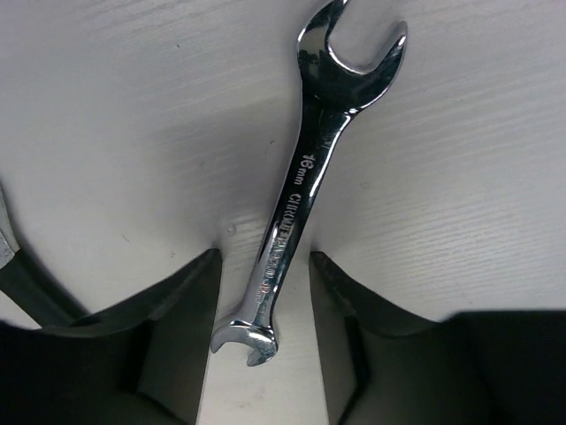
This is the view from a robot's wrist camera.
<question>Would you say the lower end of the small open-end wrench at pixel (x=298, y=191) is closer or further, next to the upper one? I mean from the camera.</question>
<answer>Further</answer>
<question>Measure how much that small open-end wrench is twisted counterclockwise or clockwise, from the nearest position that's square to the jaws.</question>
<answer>16° clockwise</answer>
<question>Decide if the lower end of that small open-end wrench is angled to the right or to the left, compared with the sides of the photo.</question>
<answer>To the left</answer>
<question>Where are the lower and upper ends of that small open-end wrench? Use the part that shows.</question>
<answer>(x=238, y=362) and (x=364, y=5)</answer>
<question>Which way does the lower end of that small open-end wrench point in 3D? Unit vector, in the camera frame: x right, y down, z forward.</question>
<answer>[-0.27, 0.81, 0.53]</answer>
